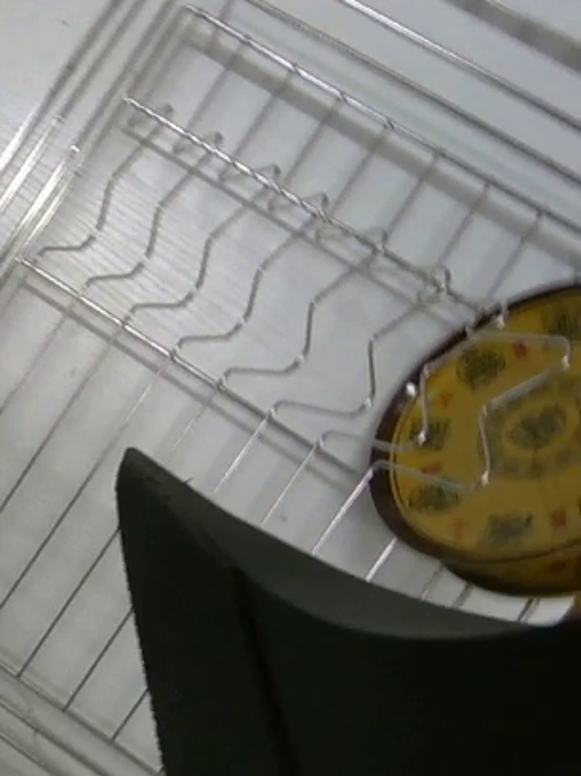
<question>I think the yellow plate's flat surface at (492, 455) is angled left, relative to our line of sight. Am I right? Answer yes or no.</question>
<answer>Yes</answer>
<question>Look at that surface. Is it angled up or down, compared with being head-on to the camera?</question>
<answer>Up</answer>
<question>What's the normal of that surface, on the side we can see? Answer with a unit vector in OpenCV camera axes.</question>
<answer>[-0.64, -0.54, -0.54]</answer>
